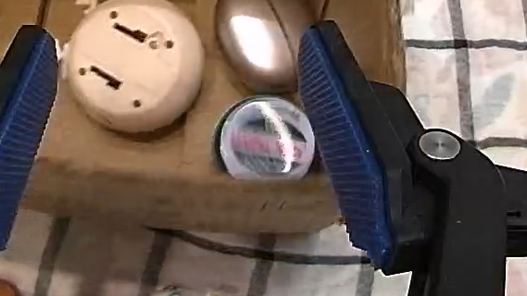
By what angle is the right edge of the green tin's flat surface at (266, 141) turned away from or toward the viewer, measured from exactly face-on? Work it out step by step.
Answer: Normal (right, down, forward): x=0.10, y=-0.20, z=-0.98
Result: Away by 6°.
